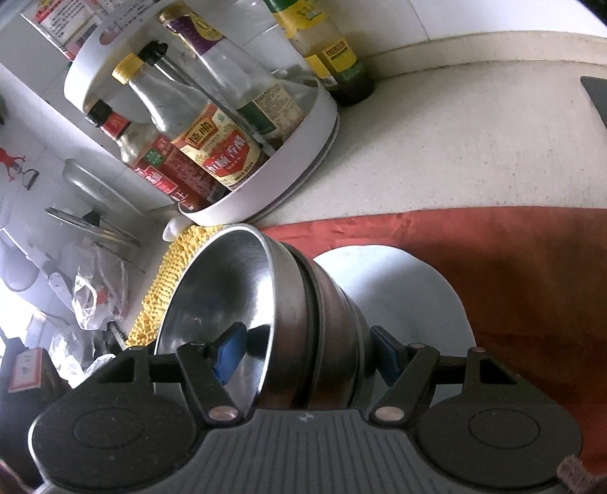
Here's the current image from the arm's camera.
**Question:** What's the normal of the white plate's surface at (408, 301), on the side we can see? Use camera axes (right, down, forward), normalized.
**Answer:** (-0.70, -0.37, -0.61)

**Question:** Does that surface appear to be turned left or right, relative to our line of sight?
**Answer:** Left

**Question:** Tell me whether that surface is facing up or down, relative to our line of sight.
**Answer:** Up

